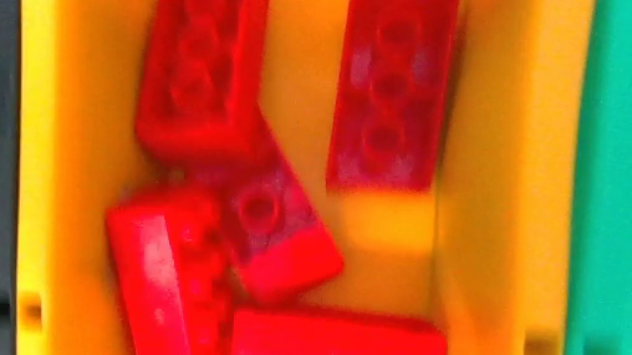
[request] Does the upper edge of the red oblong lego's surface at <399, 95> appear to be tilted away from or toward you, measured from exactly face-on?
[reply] away
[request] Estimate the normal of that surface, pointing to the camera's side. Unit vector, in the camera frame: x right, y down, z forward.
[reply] [-0.10, -0.16, -0.98]
